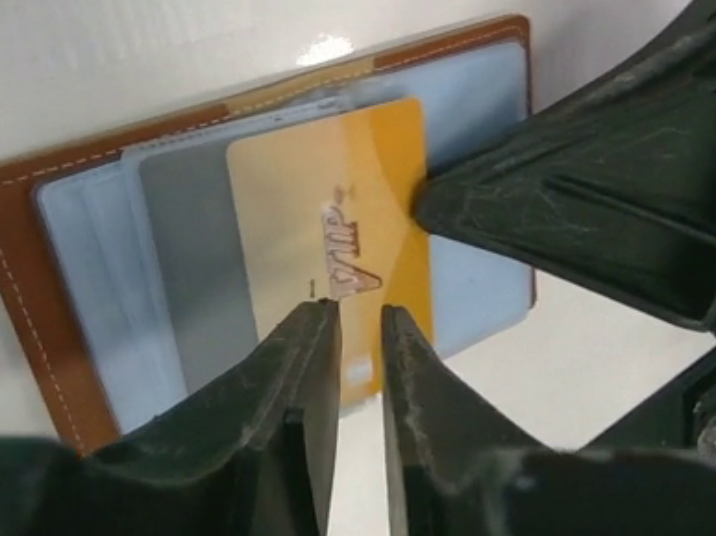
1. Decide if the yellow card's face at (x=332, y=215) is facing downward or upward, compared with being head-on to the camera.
downward
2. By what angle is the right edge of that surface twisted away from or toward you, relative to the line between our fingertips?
35 degrees away from me
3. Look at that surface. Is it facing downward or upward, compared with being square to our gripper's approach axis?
upward
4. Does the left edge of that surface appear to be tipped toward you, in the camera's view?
yep
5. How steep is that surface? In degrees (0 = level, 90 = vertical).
2 degrees
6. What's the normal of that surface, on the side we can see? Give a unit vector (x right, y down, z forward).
(0.56, 0.35, -0.75)
